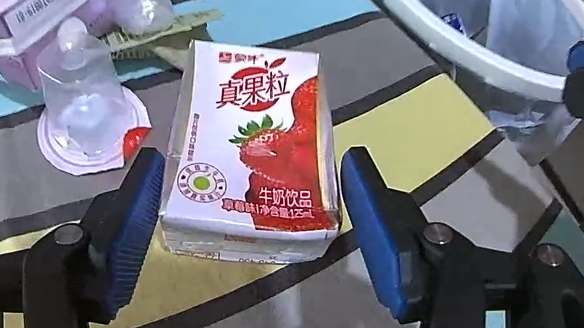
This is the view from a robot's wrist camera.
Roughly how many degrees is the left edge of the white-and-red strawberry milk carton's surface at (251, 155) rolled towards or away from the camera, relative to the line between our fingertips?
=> towards the camera by 5°
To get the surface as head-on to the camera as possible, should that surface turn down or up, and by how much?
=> turn it down by 29°
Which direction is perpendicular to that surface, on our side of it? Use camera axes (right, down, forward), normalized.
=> x=0.17, y=-0.46, z=-0.87
